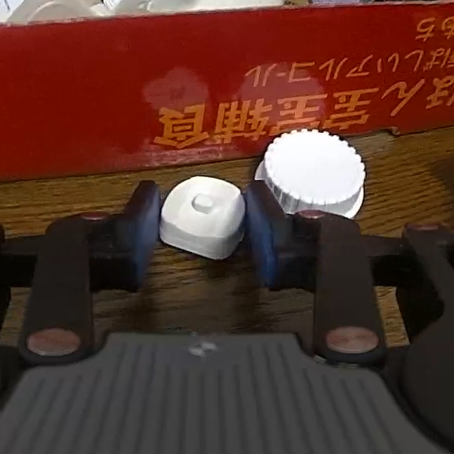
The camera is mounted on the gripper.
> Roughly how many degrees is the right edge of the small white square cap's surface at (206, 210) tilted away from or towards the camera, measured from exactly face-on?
Away by 4°.
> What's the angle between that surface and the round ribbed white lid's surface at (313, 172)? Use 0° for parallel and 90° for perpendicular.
0°.
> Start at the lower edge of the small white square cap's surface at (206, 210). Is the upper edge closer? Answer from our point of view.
No.
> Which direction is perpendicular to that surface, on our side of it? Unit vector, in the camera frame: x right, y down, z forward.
x=0.08, y=-0.56, z=-0.82
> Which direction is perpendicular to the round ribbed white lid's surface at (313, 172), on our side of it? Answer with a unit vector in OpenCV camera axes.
x=0.08, y=-0.56, z=-0.83
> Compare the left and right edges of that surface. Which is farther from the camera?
Right.
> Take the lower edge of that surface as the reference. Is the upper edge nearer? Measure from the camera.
No.
